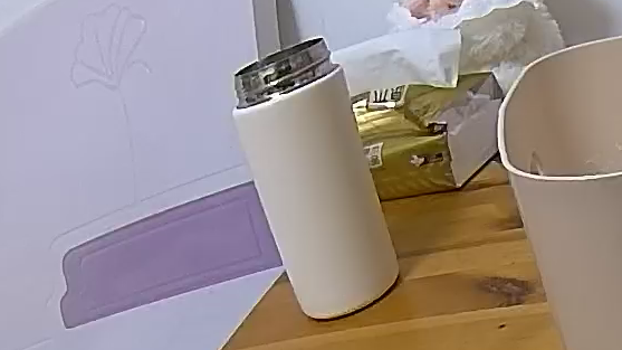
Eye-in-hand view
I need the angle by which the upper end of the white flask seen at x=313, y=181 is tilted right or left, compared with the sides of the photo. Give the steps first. Ends: upper x=278, y=50; lower x=356, y=312
Result: 17 degrees left
